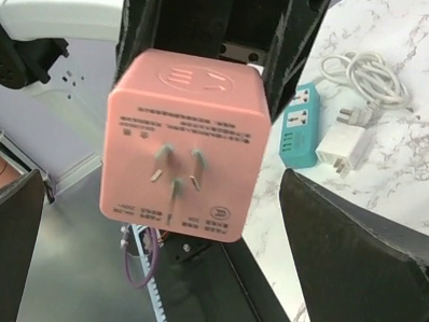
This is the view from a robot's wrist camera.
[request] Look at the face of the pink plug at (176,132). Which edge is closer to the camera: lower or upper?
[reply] The upper edge.
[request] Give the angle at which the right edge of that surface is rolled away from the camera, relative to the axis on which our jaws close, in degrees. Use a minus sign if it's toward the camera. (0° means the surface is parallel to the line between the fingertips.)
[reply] -8
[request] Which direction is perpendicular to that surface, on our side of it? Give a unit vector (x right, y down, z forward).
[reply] x=-0.03, y=0.49, z=-0.87
